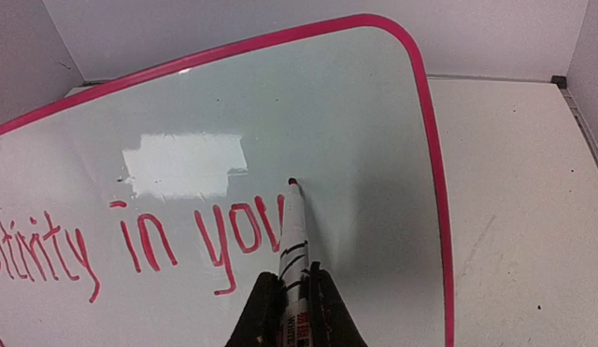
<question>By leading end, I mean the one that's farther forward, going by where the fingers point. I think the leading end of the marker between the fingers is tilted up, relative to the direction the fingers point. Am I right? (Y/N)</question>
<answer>N</answer>
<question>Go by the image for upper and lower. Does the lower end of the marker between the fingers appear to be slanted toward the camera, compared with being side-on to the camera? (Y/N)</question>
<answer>Y</answer>
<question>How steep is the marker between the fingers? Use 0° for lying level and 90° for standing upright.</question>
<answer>26 degrees</answer>
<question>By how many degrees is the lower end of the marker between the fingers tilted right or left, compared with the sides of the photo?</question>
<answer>right by 1 degree</answer>
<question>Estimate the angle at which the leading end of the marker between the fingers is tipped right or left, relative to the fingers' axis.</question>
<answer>0 degrees</answer>
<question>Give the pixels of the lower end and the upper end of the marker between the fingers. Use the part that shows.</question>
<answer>(295,346) and (293,178)</answer>
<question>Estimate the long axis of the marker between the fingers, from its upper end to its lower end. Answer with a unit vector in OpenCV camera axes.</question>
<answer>[0.02, 0.41, -0.91]</answer>
